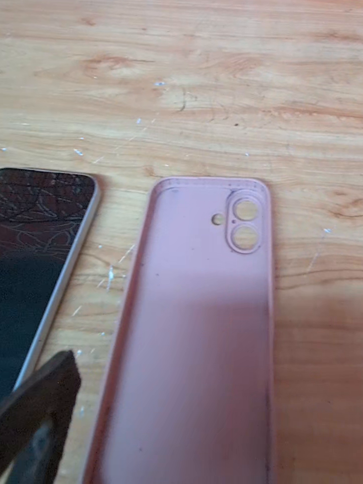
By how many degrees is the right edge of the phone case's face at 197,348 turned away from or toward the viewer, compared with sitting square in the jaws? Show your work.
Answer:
Normal (right, down, forward): (-0.10, -0.46, -0.88)
Line between the fingertips: (0.99, 0.01, -0.15)
Result: 2° away
